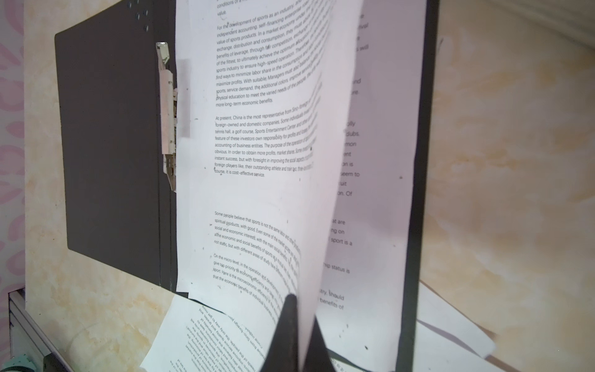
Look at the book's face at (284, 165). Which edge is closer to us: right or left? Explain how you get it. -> Normal (right, down, forward): x=-0.41, y=0.06, z=-0.91
Result: Right.
